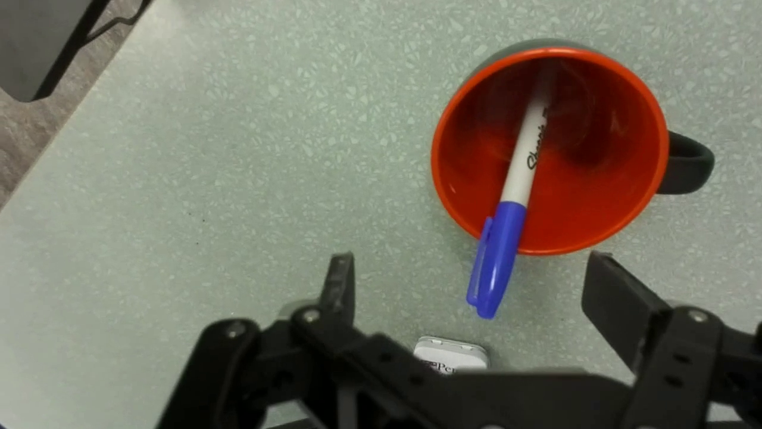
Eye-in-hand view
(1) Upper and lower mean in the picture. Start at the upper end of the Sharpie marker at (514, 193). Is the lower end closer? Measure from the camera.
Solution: Yes
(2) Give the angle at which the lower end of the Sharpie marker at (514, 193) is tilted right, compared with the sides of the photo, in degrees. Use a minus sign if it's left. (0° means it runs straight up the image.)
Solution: -16
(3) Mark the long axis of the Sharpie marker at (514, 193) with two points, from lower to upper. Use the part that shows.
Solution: (479, 316) and (552, 61)
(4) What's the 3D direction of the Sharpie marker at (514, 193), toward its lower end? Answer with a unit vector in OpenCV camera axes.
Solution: [-0.34, 0.90, -0.27]
